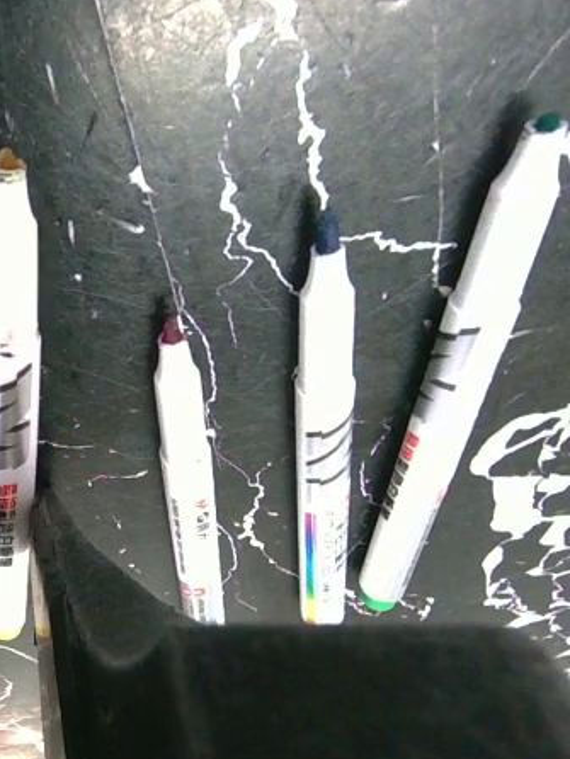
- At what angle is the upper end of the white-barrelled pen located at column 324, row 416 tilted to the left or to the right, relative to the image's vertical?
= 1° to the right
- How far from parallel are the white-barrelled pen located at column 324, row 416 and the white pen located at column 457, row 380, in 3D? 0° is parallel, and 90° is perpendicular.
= 6°
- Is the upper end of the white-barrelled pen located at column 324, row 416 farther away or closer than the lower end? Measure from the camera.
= Closer
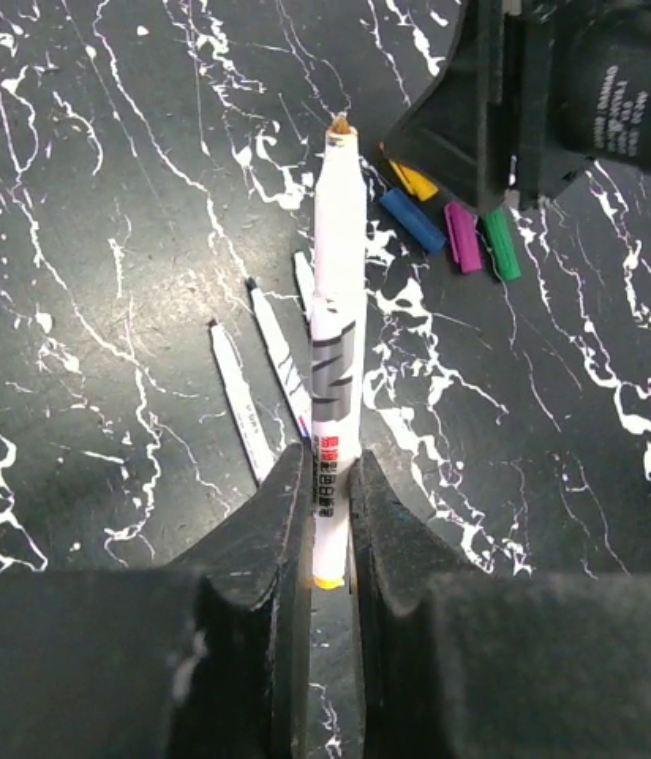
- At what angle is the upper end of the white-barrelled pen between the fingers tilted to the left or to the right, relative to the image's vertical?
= 2° to the right
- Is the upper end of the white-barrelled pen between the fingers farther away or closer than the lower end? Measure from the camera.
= Closer
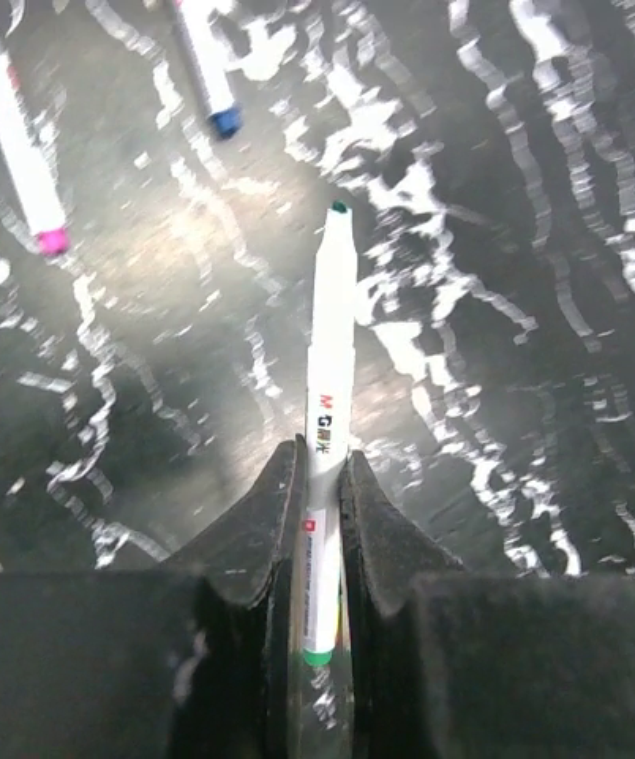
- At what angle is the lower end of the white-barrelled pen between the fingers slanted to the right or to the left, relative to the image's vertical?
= 3° to the left
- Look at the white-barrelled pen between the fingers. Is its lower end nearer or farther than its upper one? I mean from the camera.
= Farther
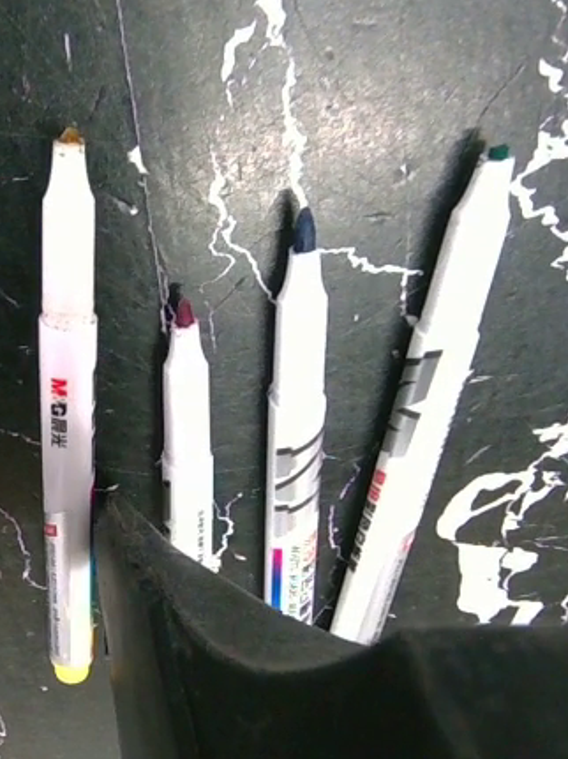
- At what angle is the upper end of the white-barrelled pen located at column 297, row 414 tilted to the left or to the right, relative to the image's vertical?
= 3° to the right
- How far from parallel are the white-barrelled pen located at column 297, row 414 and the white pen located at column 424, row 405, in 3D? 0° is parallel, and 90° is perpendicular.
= 6°
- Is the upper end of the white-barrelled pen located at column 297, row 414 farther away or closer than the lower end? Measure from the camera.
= Closer
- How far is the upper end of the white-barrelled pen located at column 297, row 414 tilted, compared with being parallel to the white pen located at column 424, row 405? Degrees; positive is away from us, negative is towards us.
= -1
